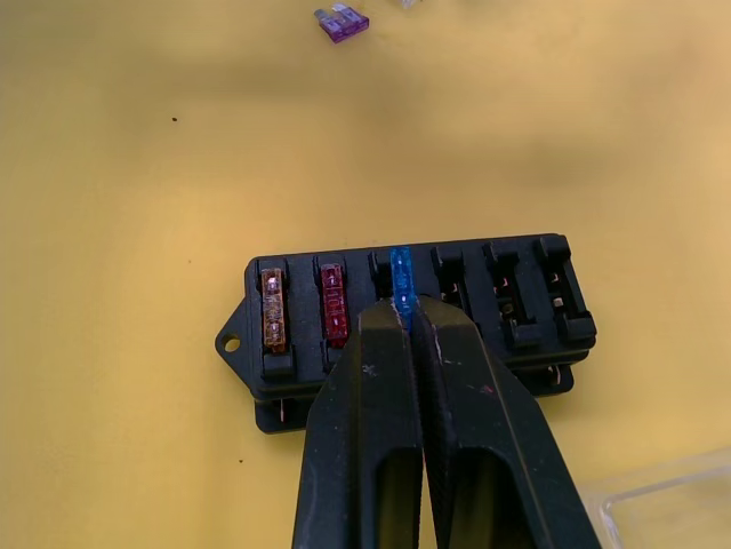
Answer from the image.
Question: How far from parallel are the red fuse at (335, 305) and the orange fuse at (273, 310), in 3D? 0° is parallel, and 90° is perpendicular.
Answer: 7 degrees

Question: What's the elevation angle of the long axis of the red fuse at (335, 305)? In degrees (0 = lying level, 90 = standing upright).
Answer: 1 degree

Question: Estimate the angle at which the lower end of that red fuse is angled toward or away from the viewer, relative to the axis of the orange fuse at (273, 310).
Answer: 7 degrees away from the viewer

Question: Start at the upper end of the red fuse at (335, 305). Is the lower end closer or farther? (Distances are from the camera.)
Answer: Closer

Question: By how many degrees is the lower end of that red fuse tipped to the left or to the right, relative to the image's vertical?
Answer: 6 degrees to the right

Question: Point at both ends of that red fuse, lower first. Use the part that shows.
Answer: (339, 347) and (330, 263)

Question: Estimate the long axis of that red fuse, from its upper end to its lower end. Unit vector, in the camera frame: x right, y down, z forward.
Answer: x=0.12, y=0.91, z=-0.39

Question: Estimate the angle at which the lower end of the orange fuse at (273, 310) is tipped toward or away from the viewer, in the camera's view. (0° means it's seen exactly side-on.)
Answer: 27 degrees toward the viewer

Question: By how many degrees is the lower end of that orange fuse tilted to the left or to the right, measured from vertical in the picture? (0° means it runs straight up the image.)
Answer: 4 degrees to the right

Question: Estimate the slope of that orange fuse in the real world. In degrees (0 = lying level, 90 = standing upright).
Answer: 9 degrees

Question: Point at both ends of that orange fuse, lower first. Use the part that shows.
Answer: (276, 352) and (270, 268)

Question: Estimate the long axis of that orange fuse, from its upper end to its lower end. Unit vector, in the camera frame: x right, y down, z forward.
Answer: x=0.16, y=0.85, z=-0.50

